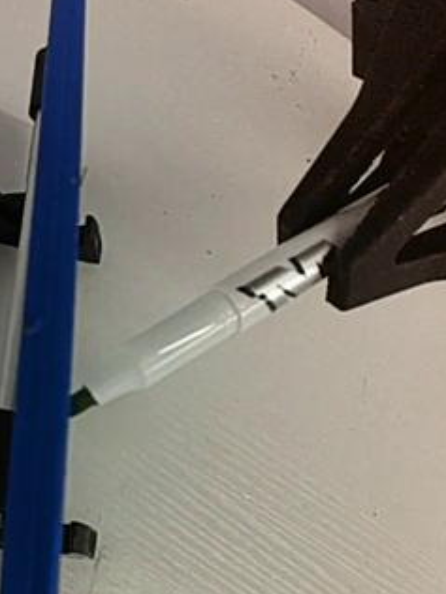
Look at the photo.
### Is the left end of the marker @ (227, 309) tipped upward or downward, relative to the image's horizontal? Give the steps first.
Ends: left (69, 413); right (384, 202)
Result: down

